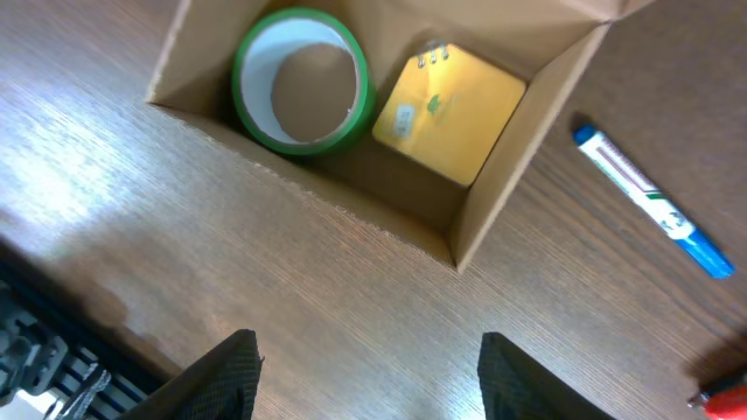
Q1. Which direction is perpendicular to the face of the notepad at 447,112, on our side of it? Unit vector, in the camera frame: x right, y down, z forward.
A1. [-0.10, 0.13, -0.99]

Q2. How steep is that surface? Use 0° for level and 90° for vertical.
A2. 2°

